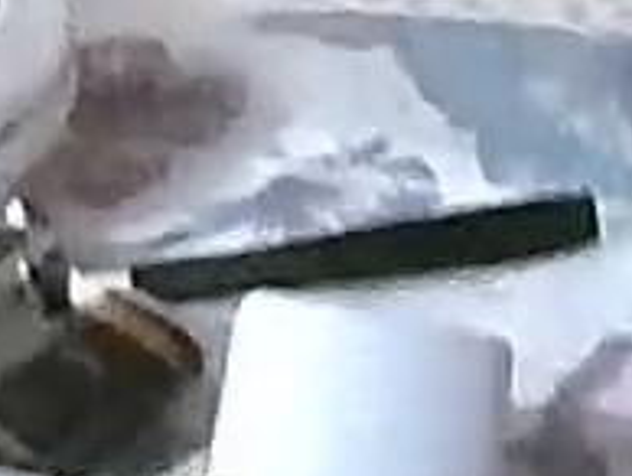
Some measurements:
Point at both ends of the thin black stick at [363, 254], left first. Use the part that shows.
[125, 287] and [601, 219]
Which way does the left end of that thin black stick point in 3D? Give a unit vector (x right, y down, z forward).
(-0.99, 0.14, 0.08)
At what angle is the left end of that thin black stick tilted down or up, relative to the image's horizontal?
down by 8 degrees
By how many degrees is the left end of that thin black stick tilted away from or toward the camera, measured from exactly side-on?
away by 3 degrees
